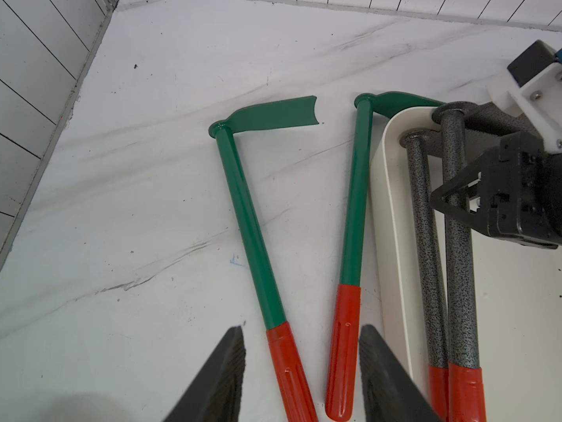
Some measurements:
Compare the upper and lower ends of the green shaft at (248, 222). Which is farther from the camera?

upper

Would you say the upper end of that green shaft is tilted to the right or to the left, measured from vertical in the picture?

left

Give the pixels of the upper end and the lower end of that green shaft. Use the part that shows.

(220, 123) and (276, 326)

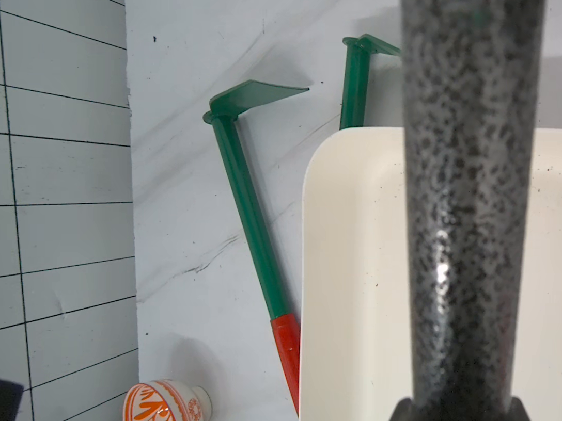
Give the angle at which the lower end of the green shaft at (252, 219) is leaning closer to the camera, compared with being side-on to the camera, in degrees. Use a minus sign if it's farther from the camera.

15

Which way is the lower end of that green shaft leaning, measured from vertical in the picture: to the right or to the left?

right

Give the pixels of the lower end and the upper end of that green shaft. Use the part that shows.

(281, 316) and (220, 114)

